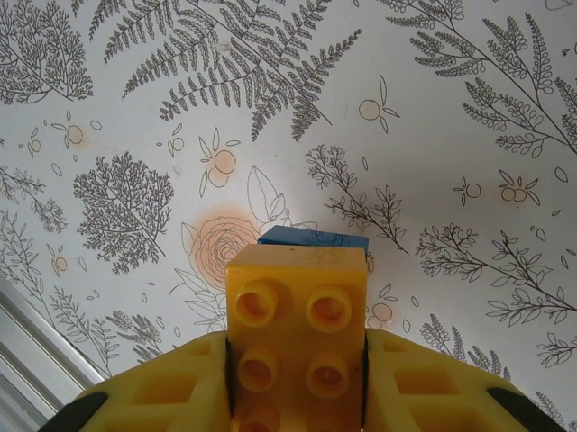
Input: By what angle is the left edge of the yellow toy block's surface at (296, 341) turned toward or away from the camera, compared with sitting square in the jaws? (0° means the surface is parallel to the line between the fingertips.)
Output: 7° away from the camera
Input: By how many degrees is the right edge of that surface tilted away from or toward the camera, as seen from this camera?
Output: 6° toward the camera
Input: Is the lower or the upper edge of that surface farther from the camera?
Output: The lower edge
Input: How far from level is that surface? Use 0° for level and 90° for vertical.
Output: 8°
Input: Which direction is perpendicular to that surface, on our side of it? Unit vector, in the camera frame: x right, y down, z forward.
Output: [-0.12, 0.12, -0.99]
